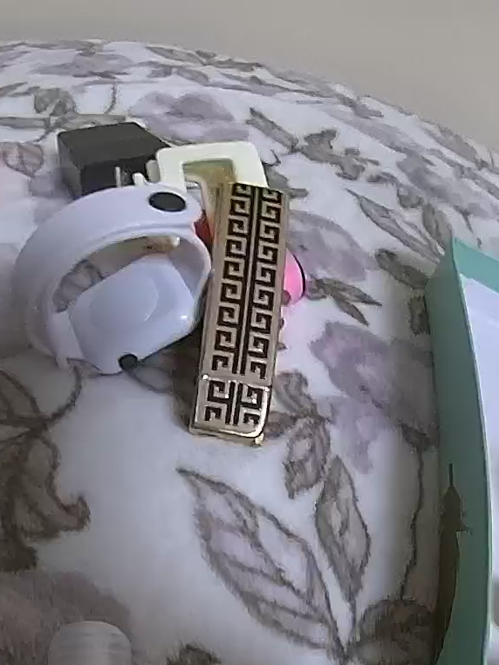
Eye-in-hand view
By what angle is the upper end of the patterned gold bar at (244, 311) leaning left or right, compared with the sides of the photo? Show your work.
Ends: upper (255, 185); lower (228, 439)
Result: right by 6 degrees
